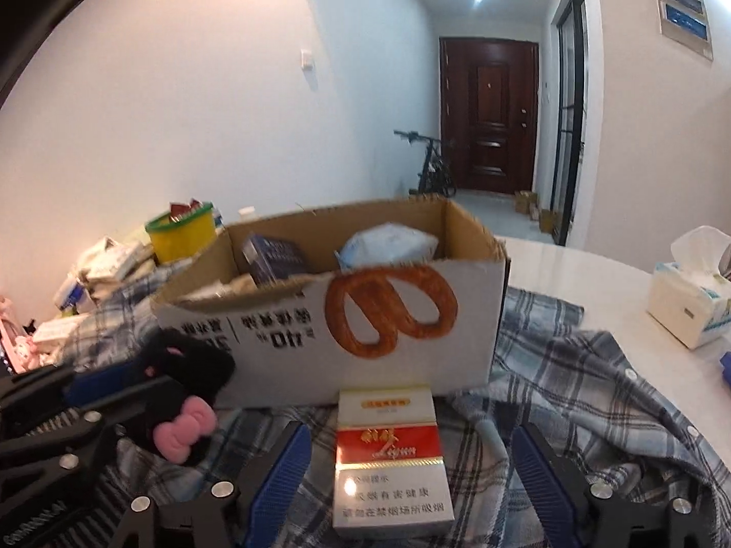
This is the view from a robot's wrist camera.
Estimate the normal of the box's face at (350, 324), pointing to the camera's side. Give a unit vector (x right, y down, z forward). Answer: x=-0.06, y=0.42, z=-0.91
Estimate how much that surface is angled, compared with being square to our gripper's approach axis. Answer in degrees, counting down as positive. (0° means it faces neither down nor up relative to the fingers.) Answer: 22
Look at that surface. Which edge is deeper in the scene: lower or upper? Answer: the lower edge
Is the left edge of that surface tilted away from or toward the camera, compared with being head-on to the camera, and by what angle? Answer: 7 degrees away from the camera
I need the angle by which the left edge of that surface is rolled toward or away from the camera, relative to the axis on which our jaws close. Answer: 3 degrees toward the camera
